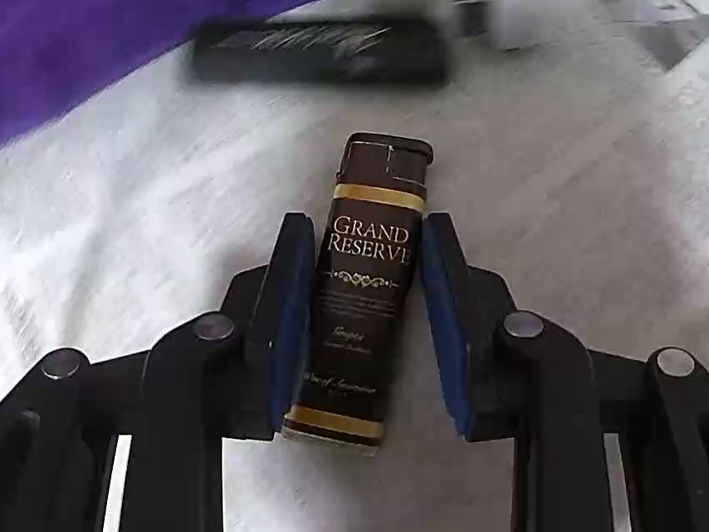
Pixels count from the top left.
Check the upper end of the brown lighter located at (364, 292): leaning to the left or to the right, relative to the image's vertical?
To the right
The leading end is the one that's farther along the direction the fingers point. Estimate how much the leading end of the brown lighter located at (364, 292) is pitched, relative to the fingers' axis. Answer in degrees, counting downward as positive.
-44
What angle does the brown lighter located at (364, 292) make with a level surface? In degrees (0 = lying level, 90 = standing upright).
1 degree
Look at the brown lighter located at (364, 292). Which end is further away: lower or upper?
The upper end
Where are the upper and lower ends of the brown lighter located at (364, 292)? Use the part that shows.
(393, 135) and (334, 446)
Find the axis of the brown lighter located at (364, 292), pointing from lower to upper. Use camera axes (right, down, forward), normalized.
[0.19, -0.96, 0.21]
